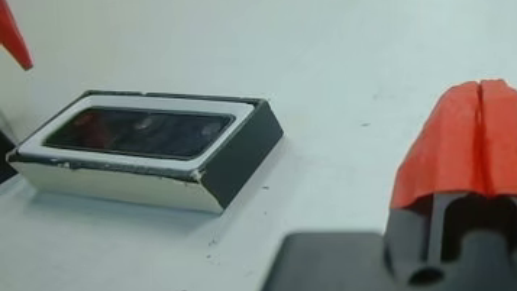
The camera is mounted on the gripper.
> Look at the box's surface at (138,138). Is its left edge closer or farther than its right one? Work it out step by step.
Normal (right, down, forward): (-0.41, -0.71, -0.57)
Result: farther
